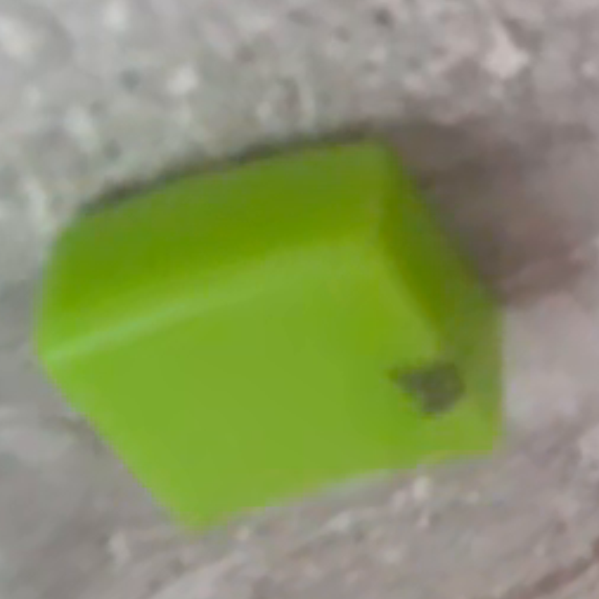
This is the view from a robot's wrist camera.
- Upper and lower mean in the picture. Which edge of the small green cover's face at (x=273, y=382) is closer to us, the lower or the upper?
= The upper edge
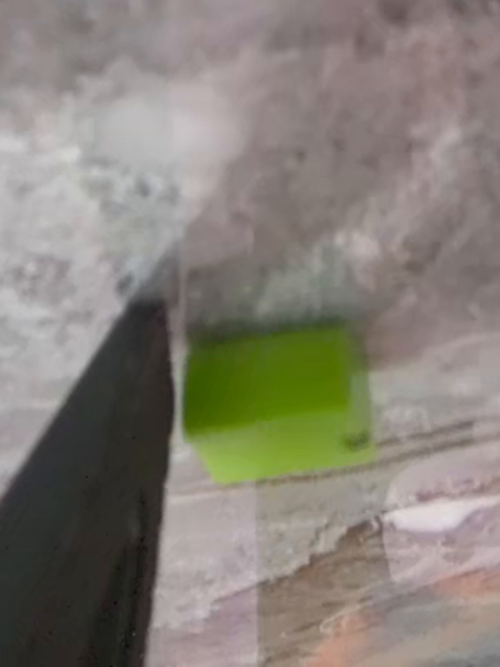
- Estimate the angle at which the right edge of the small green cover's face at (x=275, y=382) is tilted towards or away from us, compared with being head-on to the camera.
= 10° towards us
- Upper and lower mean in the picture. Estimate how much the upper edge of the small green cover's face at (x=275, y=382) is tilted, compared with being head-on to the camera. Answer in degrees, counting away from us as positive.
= 5
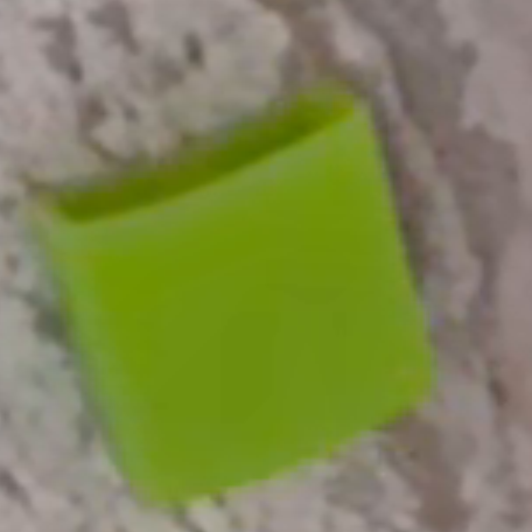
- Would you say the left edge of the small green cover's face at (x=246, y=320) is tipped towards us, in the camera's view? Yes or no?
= Yes
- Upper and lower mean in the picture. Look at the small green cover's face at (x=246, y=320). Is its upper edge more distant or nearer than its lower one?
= Nearer
